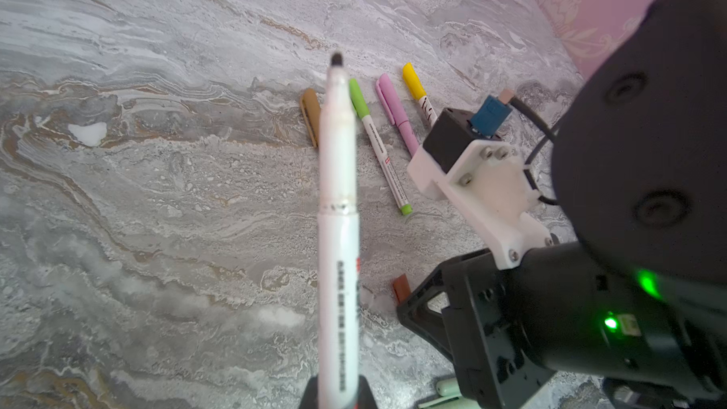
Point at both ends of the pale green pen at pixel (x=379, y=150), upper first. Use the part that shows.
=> (x=349, y=79) and (x=407, y=214)
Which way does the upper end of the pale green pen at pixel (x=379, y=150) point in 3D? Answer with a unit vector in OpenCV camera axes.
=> (-0.40, -0.89, 0.21)
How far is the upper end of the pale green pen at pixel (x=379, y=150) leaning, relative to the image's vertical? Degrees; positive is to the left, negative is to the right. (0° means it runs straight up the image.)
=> 24
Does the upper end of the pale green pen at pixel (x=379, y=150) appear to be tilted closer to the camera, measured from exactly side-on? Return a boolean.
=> False
